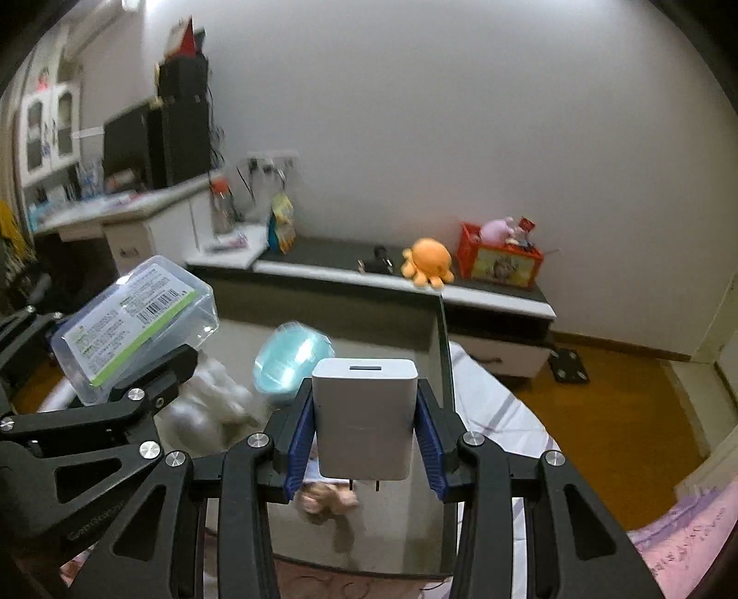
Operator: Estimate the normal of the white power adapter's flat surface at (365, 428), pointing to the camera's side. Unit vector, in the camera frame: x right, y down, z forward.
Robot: [-0.05, 0.10, -0.99]
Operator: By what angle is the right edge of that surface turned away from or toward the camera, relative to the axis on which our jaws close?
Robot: Toward by 4 degrees.
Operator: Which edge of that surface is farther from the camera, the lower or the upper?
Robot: Lower.
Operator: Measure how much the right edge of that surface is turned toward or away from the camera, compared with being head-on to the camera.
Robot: Toward by 4 degrees.
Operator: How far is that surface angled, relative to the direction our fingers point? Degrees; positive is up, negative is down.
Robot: 6
